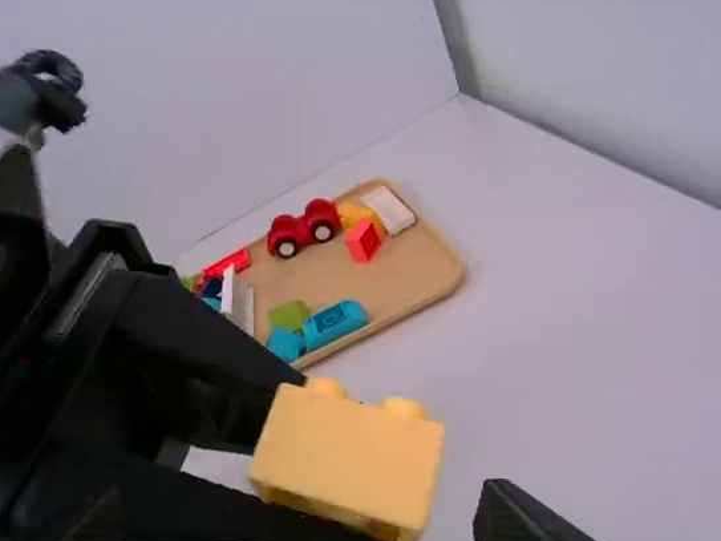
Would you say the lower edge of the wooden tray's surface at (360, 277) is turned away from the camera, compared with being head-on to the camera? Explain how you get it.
Normal (right, down, forward): [-0.37, -0.75, -0.55]
Result: No
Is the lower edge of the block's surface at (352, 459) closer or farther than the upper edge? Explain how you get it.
Normal (right, down, forward): [-0.04, -0.60, -0.80]
Result: Closer
